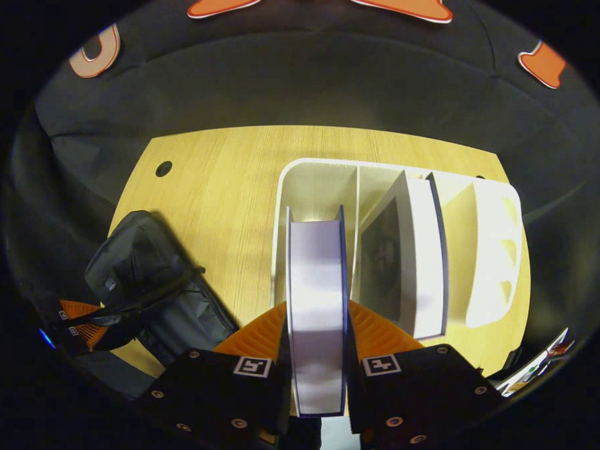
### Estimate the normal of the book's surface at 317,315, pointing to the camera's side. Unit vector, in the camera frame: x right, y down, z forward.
[-0.12, -0.37, -0.92]

